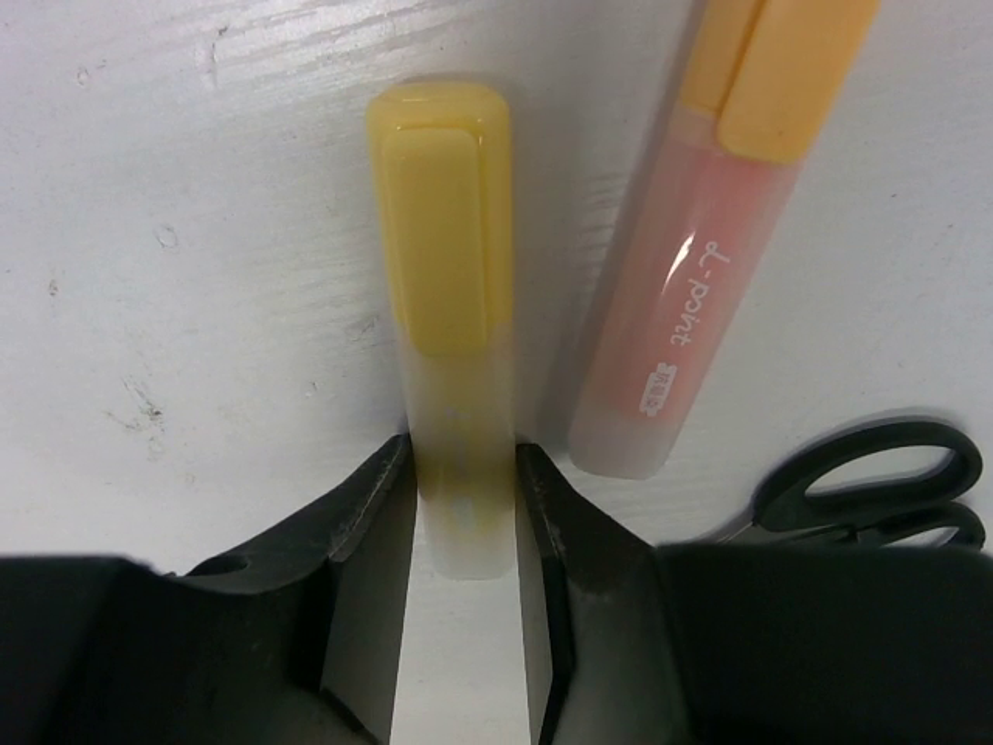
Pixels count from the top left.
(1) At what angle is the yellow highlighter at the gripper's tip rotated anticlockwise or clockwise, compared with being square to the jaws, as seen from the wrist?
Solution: 3 deg anticlockwise
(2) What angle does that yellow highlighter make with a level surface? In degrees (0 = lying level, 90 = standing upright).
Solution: 4 deg
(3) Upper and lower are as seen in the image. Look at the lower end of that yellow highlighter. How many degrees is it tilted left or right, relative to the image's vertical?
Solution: 5 deg right
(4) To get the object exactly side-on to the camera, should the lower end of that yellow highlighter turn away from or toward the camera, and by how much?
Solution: turn it 42 deg toward the camera
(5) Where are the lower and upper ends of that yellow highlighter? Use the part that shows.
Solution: (479, 578) and (431, 82)
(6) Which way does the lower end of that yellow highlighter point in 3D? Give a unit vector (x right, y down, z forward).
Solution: x=0.04, y=0.78, z=0.62
